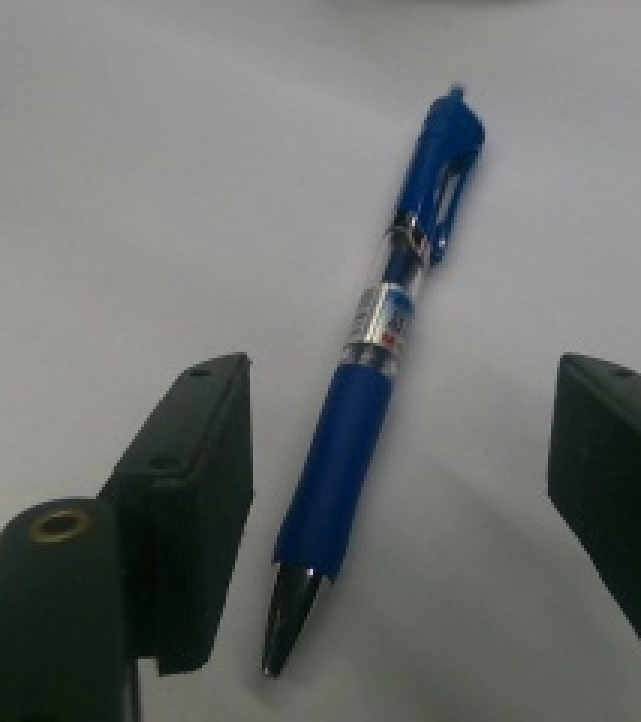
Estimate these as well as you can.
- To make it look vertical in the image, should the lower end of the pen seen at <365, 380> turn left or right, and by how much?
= Turn it right by 19°.
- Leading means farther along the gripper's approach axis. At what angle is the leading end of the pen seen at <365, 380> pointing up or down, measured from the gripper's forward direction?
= Up by 37°.
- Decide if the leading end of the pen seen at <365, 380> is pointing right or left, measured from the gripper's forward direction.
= Right.
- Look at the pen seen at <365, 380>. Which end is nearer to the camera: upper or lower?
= Lower.
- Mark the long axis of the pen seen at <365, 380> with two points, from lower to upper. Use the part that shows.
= <265, 673> and <464, 90>
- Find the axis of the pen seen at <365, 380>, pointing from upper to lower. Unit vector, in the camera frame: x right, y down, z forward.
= (-0.31, 0.78, -0.54)
